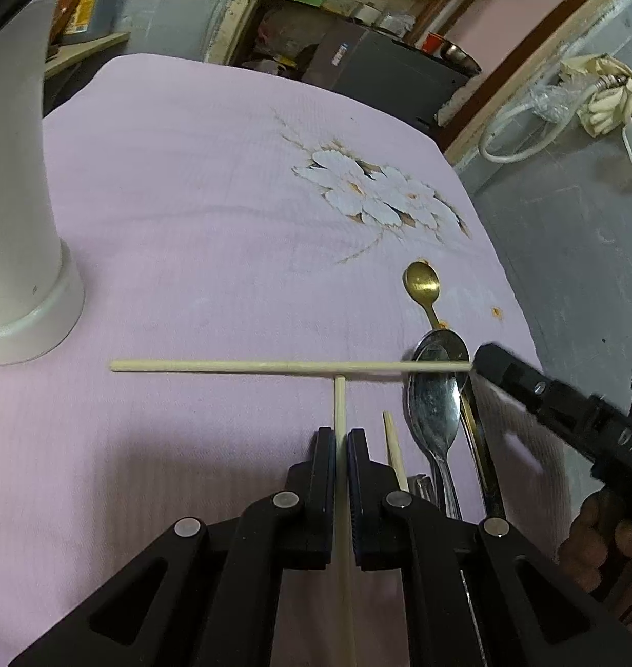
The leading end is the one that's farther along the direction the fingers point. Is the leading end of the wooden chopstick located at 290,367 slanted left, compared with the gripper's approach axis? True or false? False
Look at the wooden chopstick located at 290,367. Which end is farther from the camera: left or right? The right end
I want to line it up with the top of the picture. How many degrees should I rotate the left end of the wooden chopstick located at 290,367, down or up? 0°
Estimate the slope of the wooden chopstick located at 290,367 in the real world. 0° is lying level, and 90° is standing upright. 5°
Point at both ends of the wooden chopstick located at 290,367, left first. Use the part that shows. 110,365 and 471,368
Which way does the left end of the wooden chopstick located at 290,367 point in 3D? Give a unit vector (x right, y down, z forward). [-0.95, -0.04, -0.30]
